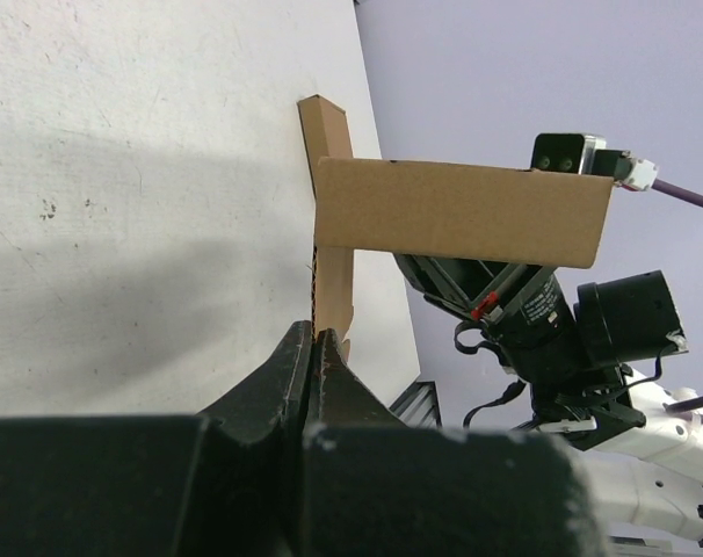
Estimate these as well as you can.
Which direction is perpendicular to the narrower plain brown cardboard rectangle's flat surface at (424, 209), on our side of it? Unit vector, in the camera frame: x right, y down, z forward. (-0.08, 0.17, -0.98)
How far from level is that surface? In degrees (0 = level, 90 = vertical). 73°
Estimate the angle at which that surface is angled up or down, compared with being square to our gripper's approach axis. Up by 40°
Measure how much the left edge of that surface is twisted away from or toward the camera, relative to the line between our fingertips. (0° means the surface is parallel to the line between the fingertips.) Away by 6°
